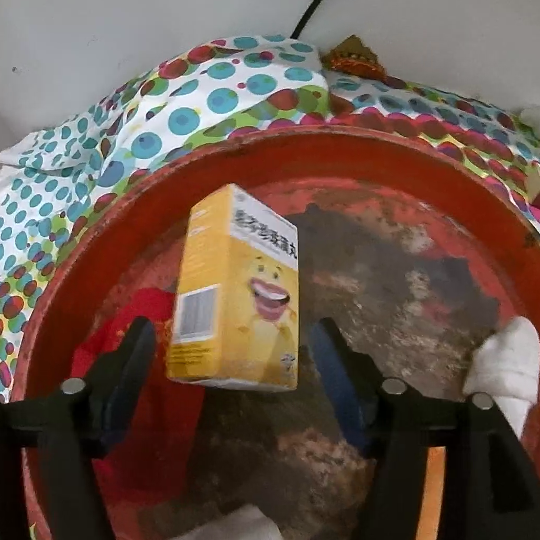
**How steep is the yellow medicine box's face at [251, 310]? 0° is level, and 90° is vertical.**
33°.

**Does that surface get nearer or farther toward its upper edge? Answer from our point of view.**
Farther.

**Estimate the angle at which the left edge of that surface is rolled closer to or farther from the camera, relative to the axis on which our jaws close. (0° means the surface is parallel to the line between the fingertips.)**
Closer to the camera by 28°.

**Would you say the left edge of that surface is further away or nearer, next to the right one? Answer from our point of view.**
Nearer.

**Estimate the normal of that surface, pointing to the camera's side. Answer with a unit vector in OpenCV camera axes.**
[0.57, -0.35, -0.74]

